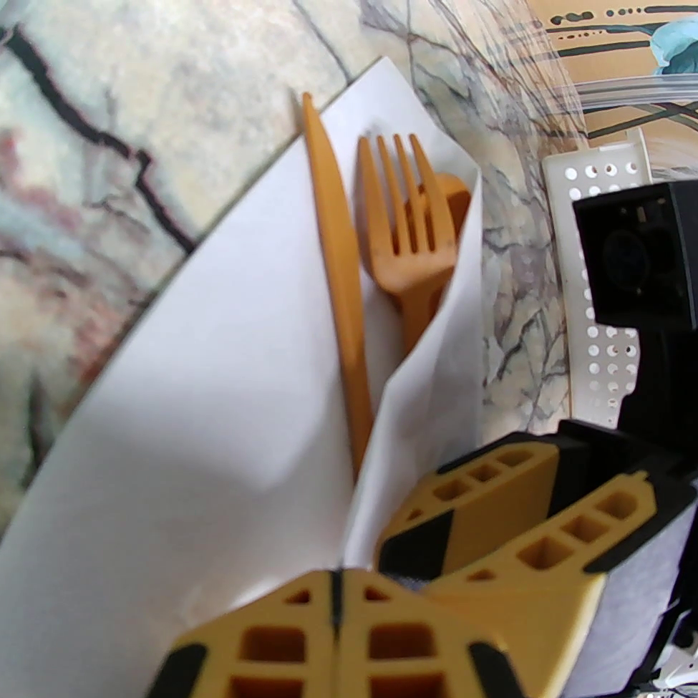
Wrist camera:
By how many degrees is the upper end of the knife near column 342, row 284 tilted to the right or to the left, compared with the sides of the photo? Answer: 8 degrees left
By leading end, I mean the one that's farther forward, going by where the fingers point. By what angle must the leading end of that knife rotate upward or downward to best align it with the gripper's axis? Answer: turn it 73 degrees down
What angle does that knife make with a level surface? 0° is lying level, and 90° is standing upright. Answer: 1 degree
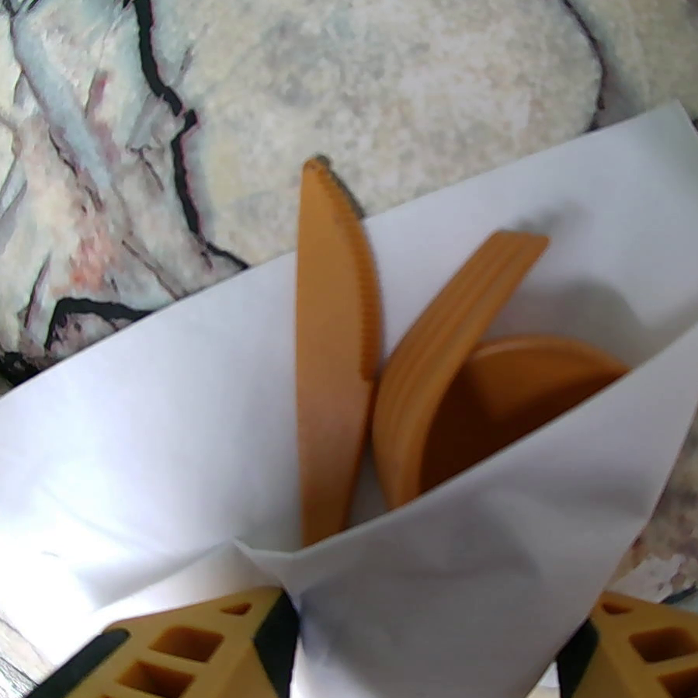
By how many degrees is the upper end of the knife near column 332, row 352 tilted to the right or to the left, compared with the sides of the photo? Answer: 1 degree right
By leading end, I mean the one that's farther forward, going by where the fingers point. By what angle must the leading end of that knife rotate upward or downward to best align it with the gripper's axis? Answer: turn it 64 degrees down
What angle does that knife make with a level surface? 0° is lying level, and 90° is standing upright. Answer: 3 degrees
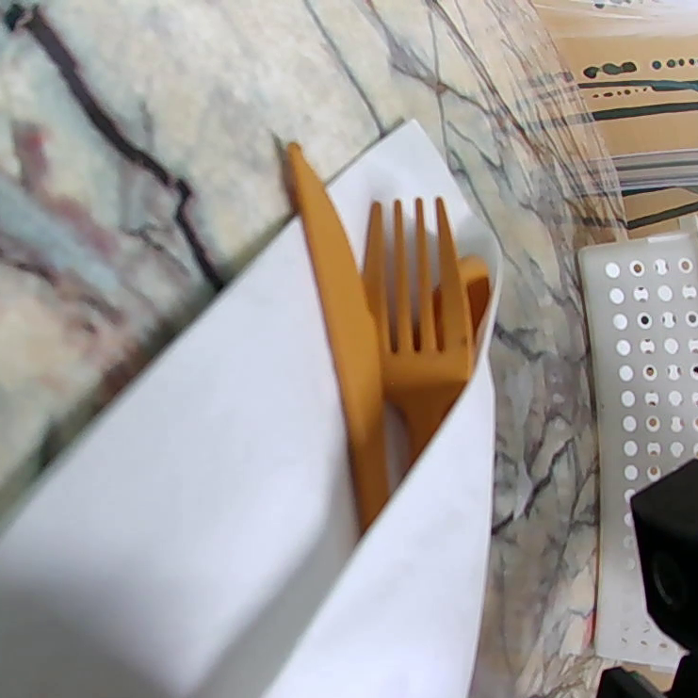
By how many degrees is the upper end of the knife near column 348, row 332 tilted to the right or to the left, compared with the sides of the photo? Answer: 11 degrees left
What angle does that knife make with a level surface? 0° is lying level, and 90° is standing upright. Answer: 5 degrees
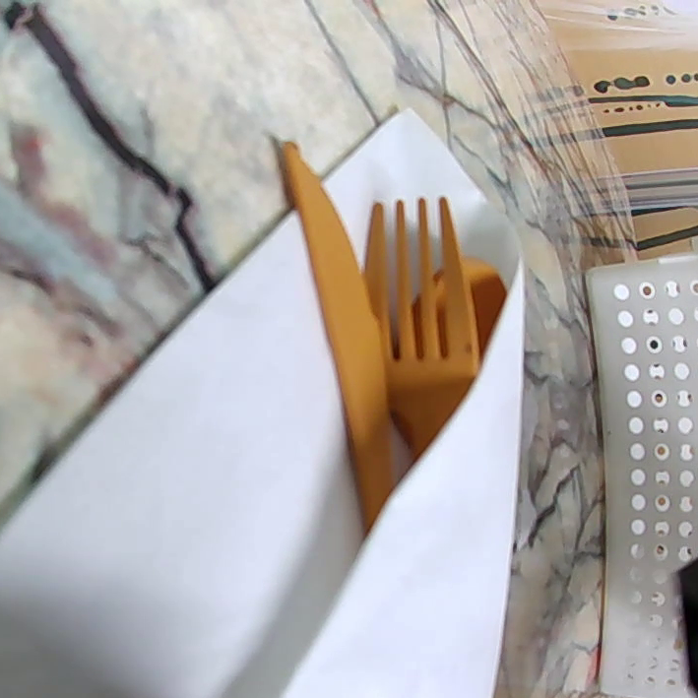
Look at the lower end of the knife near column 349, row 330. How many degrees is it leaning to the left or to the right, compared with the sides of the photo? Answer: 13 degrees right
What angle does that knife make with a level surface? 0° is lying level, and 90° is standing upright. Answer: 1 degree
